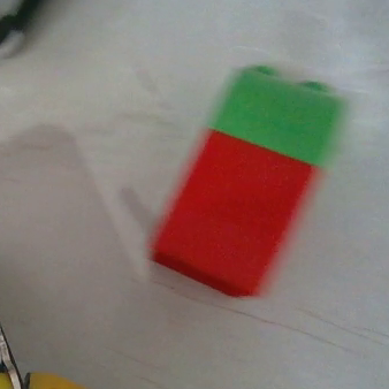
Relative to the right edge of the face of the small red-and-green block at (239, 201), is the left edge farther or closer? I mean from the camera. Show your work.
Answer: Normal (right, down, forward): x=0.11, y=-0.24, z=-0.96
Result: Closer
